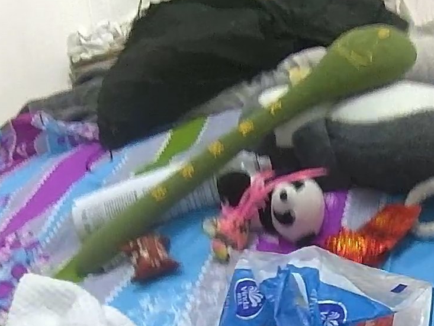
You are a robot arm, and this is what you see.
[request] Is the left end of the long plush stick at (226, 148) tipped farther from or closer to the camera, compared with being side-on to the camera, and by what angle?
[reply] 5 degrees closer
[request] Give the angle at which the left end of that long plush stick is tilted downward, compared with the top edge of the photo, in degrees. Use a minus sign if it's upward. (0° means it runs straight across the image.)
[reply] 36
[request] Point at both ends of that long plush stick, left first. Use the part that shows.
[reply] (62, 284) and (406, 35)
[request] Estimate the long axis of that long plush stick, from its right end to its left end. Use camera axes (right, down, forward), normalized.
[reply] [-0.81, 0.59, -0.04]
